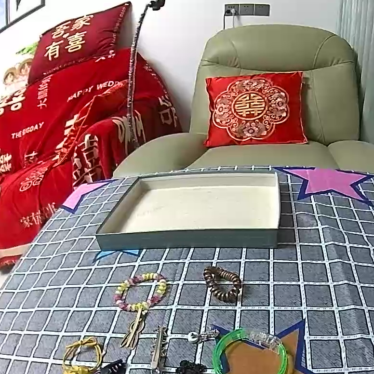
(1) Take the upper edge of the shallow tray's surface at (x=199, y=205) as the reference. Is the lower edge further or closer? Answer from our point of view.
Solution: Closer
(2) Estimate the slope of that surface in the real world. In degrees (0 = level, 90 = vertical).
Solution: 1°
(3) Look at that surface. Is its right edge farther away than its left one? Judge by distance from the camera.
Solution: No
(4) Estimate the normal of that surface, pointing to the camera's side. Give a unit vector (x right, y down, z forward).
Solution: x=-0.14, y=-0.89, z=-0.43
